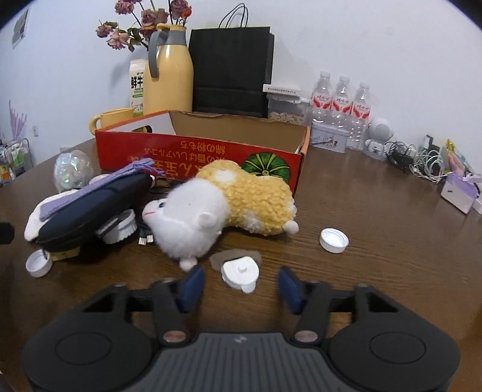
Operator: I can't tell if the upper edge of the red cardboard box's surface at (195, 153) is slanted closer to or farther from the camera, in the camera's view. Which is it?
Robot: Closer to the camera.
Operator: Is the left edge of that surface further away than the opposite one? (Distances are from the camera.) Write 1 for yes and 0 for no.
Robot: 1
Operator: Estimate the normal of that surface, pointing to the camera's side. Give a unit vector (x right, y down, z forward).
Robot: x=-0.30, y=0.47, z=-0.83
